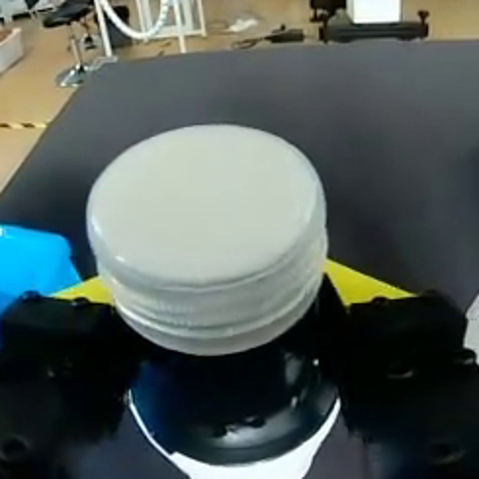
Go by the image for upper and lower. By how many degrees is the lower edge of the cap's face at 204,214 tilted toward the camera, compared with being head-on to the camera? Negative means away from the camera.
34
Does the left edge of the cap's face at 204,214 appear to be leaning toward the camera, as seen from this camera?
no
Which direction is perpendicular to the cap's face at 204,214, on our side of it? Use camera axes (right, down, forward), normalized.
[-0.07, -0.50, -0.86]
